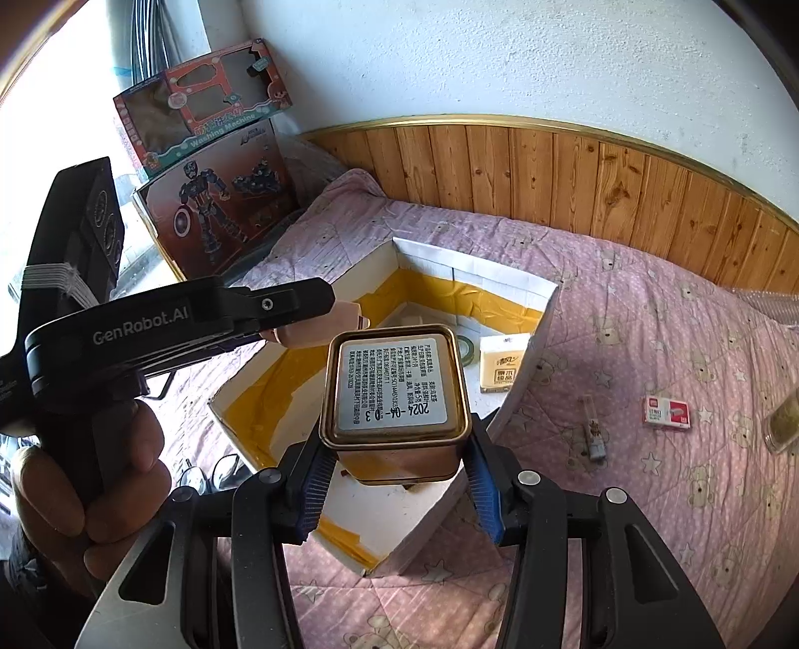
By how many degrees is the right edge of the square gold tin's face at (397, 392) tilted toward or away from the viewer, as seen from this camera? 7° toward.
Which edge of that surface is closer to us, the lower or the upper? Lower.
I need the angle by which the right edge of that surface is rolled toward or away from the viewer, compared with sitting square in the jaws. 6° toward.
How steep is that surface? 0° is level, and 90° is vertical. 7°.
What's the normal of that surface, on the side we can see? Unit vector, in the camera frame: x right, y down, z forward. (-0.10, -0.63, -0.77)
